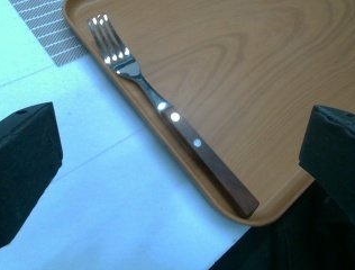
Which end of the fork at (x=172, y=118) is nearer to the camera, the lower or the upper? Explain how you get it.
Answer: Ends: upper (x=87, y=21); lower (x=254, y=211)
Axis, lower to upper (right, down, forward): (-0.64, -0.74, 0.23)
Result: the lower end
